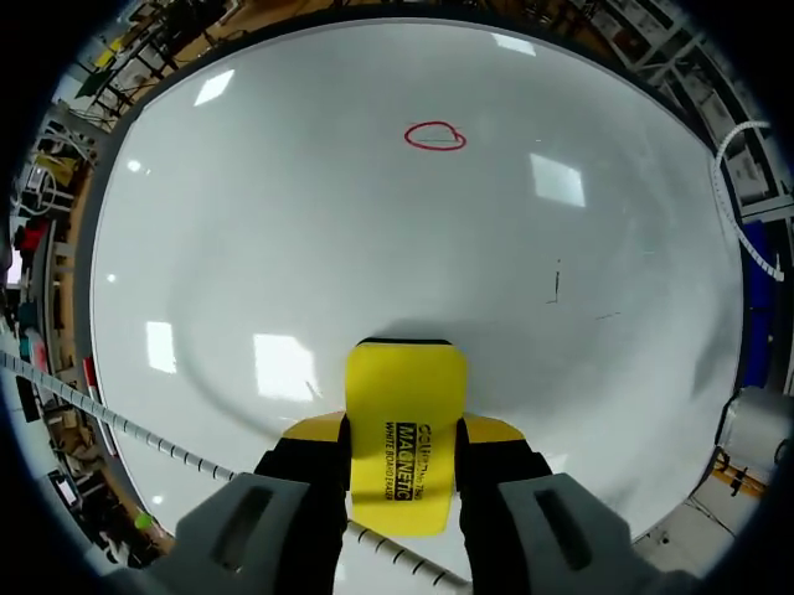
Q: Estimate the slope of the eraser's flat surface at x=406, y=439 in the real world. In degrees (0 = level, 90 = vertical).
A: 7 deg.
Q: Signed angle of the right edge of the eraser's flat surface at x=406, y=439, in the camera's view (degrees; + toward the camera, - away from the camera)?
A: 0
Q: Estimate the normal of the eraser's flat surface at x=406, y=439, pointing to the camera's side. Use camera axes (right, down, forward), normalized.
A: x=-0.03, y=-0.15, z=-0.99
